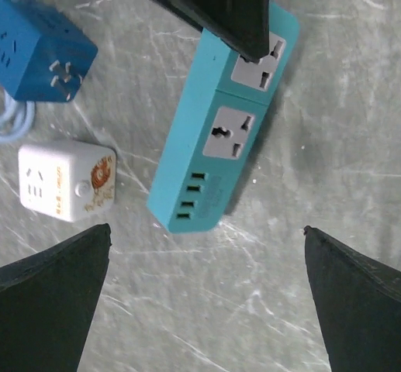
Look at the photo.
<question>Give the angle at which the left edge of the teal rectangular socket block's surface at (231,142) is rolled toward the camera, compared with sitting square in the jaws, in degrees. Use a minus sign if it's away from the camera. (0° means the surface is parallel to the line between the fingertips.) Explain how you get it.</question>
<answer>Normal (right, down, forward): (0.51, 0.48, -0.72)
Line between the fingertips: (1.00, 0.01, -0.06)
Result: 34</answer>
